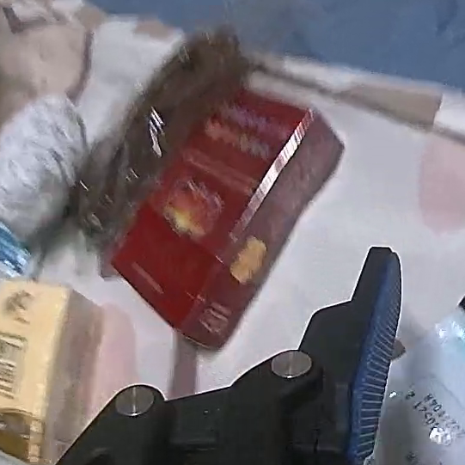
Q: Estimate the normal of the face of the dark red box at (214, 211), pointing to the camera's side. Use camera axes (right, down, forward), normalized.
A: x=-0.56, y=-0.37, z=-0.74
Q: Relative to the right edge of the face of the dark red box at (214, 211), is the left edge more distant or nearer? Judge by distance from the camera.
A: More distant
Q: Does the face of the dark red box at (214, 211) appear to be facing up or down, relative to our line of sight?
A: Up
